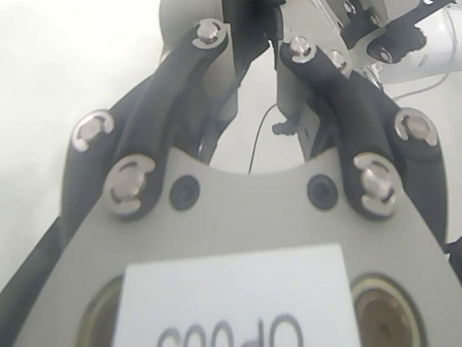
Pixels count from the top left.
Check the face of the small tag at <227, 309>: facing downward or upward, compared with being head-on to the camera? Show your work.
Normal (right, down, forward): x=-0.08, y=-0.44, z=-0.89
Result: Up
